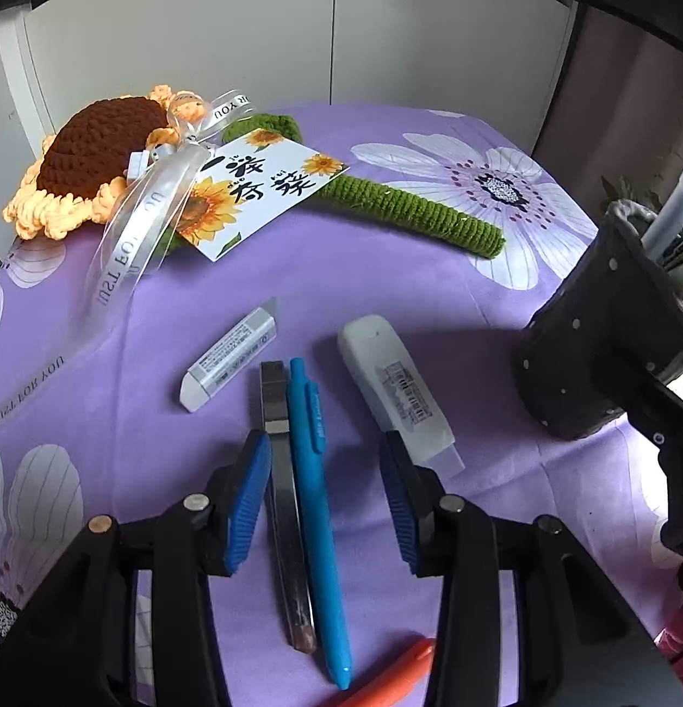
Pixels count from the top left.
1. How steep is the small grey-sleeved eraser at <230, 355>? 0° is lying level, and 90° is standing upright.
1°.
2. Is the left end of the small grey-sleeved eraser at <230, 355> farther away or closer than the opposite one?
Closer.
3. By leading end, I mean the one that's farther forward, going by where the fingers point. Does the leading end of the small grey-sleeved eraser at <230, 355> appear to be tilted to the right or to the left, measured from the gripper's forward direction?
Right.
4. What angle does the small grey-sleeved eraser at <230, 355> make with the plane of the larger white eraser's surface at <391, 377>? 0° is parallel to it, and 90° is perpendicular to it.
8°.
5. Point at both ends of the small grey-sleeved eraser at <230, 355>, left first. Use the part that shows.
<180, 404> and <281, 307>
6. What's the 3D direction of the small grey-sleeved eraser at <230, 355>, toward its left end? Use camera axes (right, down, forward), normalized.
[-0.62, 0.68, -0.40]
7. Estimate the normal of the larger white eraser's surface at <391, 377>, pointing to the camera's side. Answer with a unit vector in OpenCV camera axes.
[-0.08, -0.41, -0.91]
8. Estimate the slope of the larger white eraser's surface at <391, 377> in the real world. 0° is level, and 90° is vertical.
10°.
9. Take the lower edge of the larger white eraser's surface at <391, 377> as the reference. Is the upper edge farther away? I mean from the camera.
Yes.
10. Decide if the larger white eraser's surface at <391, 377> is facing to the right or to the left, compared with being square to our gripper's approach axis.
Left.
